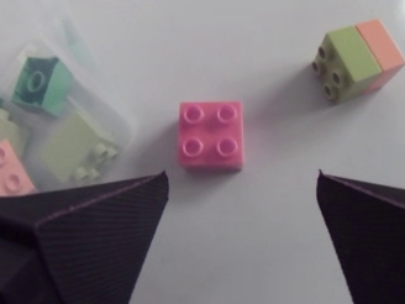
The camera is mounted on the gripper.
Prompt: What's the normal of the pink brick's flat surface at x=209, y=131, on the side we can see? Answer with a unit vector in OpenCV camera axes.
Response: x=-0.07, y=-0.13, z=-0.99

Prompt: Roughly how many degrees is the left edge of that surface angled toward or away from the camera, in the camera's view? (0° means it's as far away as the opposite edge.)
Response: 3° away.

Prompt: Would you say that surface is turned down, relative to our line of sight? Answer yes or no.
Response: No.

